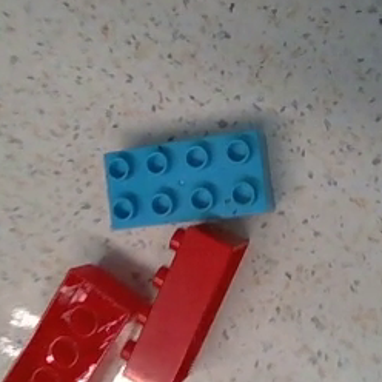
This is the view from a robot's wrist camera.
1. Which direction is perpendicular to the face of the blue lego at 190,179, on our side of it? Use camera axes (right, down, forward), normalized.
(-0.26, -0.01, -0.96)
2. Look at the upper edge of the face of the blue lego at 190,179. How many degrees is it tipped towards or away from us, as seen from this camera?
Away by 2 degrees
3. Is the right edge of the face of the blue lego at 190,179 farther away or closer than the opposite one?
Closer
